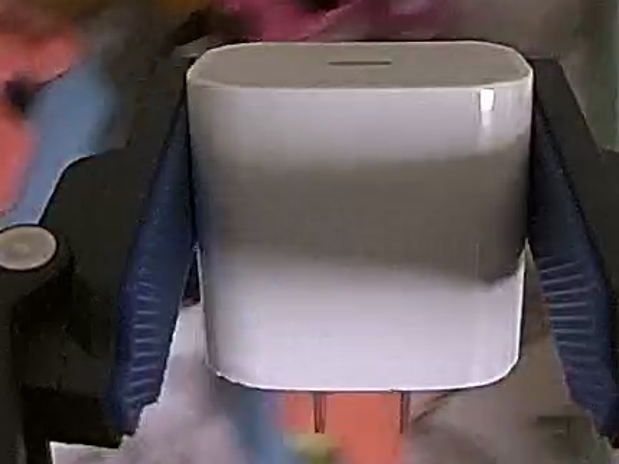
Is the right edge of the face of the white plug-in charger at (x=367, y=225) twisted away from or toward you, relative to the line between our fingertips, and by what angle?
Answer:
1° toward
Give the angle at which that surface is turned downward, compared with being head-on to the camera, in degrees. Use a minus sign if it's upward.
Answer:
26
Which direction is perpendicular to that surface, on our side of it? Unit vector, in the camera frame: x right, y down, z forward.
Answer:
[-0.05, 0.45, -0.89]
